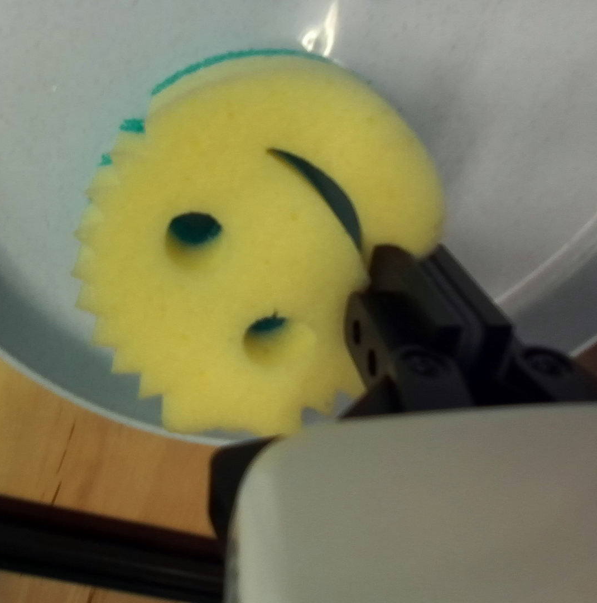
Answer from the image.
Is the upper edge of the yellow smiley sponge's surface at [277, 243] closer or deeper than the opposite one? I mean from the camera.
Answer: closer
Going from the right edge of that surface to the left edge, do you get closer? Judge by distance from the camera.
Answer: yes
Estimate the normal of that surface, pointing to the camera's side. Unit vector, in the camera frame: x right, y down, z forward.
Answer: [0.19, 0.42, -0.89]
